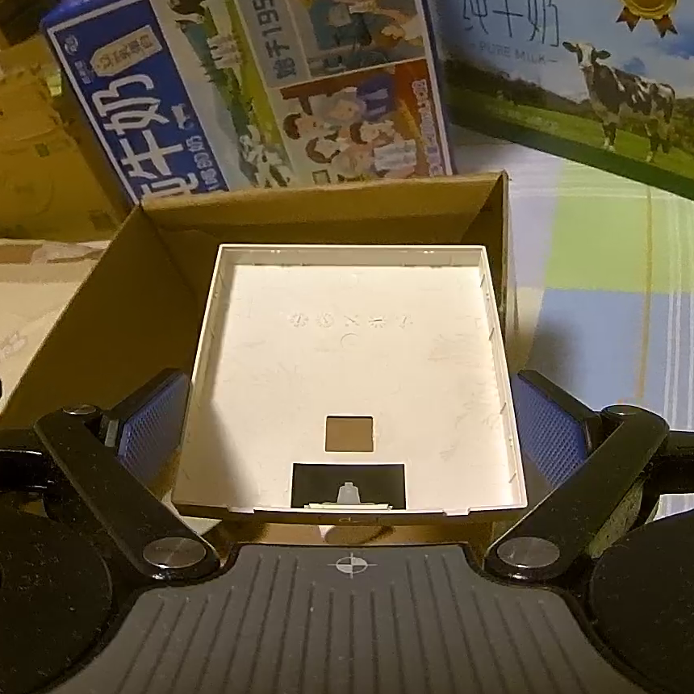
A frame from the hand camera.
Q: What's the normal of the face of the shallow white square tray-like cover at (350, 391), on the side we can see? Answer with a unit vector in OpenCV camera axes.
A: x=-0.01, y=-0.60, z=-0.80
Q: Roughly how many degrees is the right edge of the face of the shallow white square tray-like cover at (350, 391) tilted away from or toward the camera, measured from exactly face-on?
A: 1 degree toward the camera
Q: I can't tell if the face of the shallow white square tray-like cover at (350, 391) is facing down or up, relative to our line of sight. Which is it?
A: Up
